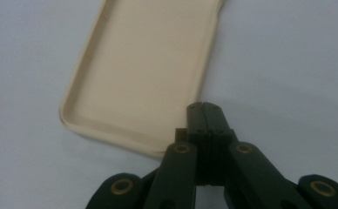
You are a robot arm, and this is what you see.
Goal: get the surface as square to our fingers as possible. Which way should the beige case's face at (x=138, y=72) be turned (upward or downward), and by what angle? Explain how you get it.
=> Normal (right, down, forward): x=-0.19, y=-0.19, z=-0.96
Fingers: x=0.07, y=-0.31, z=0.95
Result: turn it 29 deg downward
